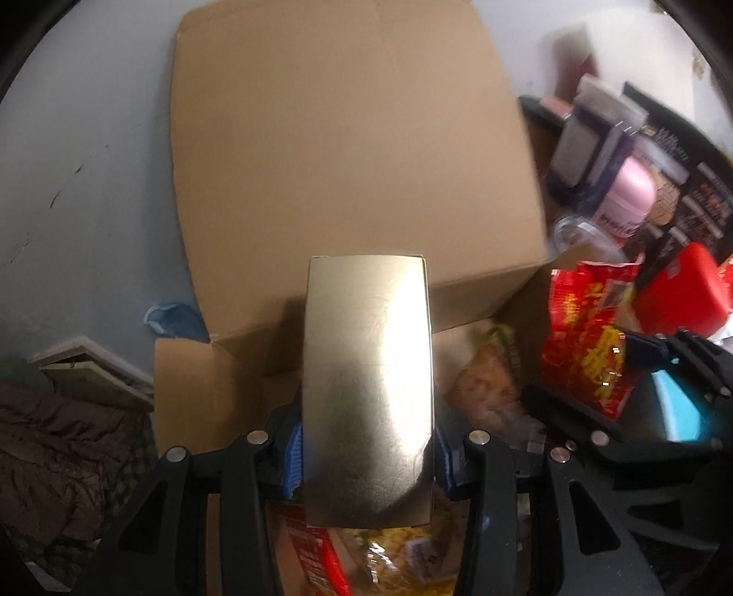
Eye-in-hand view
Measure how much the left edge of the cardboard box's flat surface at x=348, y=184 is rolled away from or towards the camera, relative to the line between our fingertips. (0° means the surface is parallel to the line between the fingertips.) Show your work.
Normal (right, down, forward): (0.17, 0.22, -0.96)
Line between the fingertips: (1.00, 0.01, 0.01)
Result: towards by 9°

